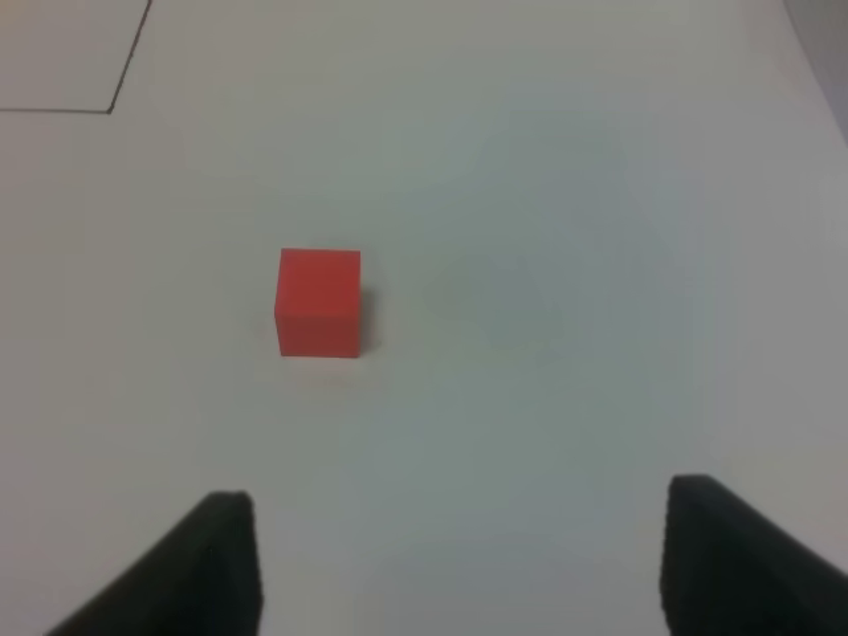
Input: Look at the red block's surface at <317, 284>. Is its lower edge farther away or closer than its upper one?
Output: Closer.
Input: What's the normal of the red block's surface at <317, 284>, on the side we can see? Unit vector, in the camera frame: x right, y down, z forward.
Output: x=0.11, y=-0.58, z=-0.81
